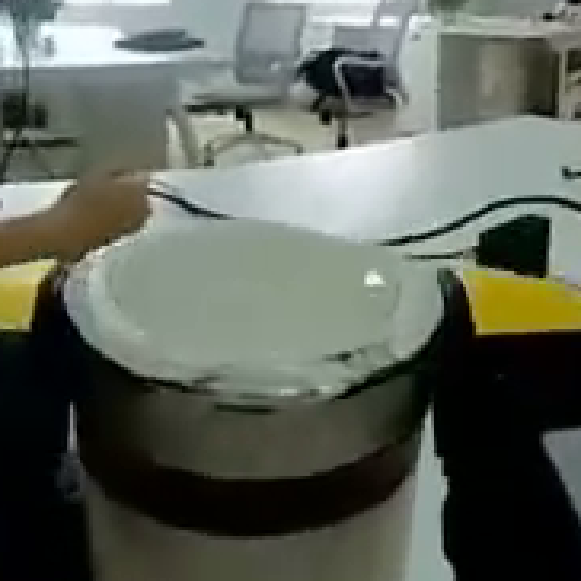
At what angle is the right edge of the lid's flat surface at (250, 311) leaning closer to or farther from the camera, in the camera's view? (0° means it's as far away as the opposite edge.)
3° farther from the camera

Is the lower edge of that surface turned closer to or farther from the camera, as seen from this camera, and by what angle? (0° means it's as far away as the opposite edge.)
53° closer to the camera

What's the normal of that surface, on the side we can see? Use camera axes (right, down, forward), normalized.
[0.05, -0.82, -0.58]

